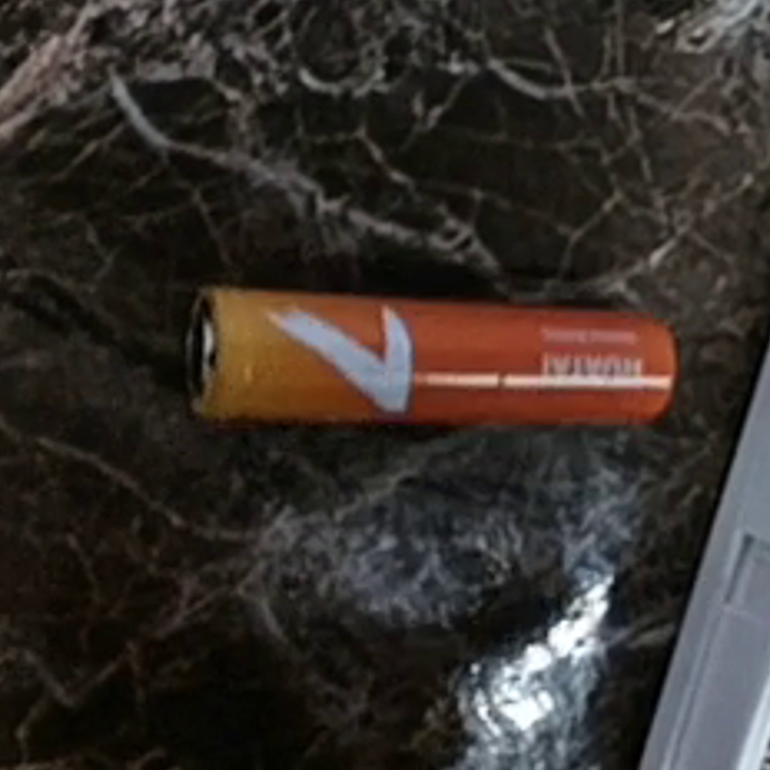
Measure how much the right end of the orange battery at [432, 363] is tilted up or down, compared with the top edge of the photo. 2 degrees down
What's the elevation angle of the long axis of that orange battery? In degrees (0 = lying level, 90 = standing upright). 0 degrees
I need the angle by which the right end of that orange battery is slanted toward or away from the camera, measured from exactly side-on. 24 degrees away
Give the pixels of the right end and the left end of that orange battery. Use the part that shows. [675, 369] and [189, 353]
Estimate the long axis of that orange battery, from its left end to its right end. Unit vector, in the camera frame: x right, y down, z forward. x=0.94, y=0.02, z=0.35
